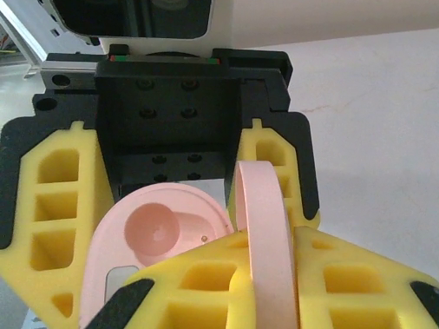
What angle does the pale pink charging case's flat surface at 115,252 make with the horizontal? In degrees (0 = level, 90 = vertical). 25°
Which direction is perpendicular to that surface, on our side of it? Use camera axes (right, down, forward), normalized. x=0.03, y=-0.27, z=-0.96
